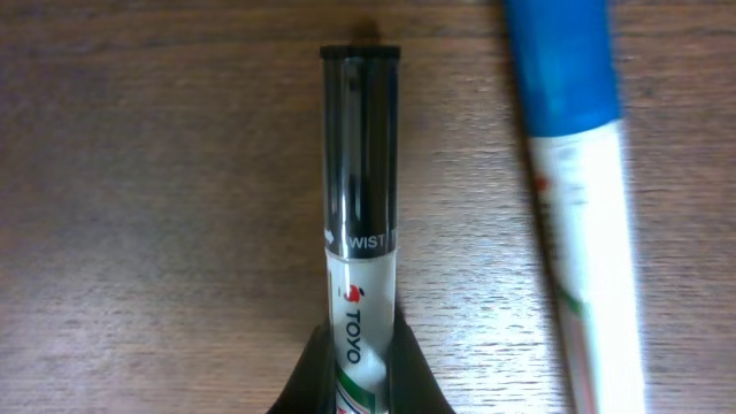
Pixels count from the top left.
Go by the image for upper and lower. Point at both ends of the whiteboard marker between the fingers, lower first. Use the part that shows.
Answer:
(361, 413) and (357, 45)
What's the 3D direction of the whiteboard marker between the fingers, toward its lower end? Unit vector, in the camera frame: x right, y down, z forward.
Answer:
[0.01, 0.97, 0.24]
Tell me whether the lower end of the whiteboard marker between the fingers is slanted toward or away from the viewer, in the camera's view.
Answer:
away
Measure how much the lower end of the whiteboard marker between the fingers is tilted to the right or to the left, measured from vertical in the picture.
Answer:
right by 1 deg
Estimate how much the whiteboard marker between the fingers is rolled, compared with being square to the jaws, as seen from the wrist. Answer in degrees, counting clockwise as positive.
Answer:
-1
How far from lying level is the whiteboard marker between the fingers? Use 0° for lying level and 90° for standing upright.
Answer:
7 deg
